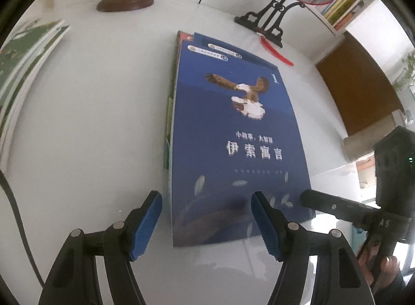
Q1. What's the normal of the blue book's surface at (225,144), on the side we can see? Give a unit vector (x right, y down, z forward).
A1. x=0.34, y=-0.35, z=-0.87

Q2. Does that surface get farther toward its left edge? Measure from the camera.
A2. Nope.

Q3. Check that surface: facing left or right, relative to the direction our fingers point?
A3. Right.

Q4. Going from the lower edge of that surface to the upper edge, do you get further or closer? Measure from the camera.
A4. Further.

